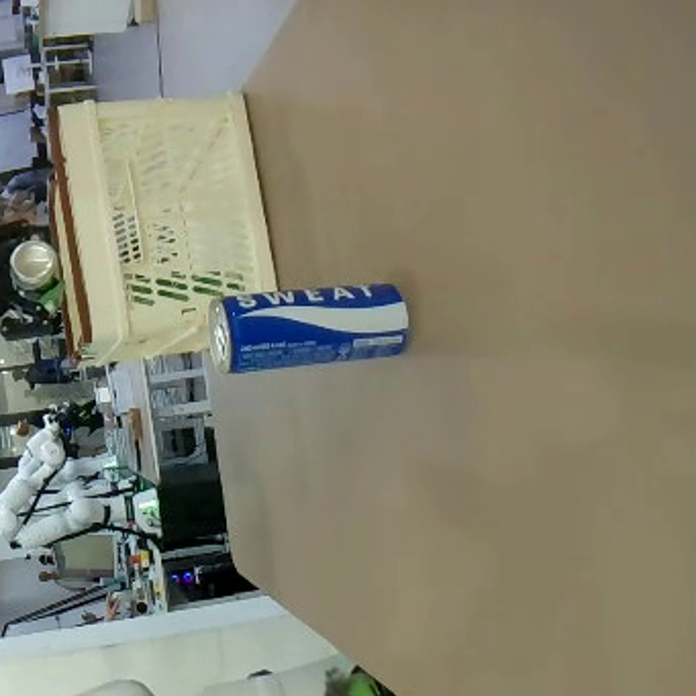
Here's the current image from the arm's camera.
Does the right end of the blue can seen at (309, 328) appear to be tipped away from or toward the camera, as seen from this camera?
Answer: away
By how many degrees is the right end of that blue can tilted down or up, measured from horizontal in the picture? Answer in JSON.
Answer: {"direction": "up", "degrees": 6}
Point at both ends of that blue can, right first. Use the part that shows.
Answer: (409, 318) and (209, 339)
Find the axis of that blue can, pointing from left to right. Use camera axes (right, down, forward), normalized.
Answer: (0.93, -0.11, 0.36)
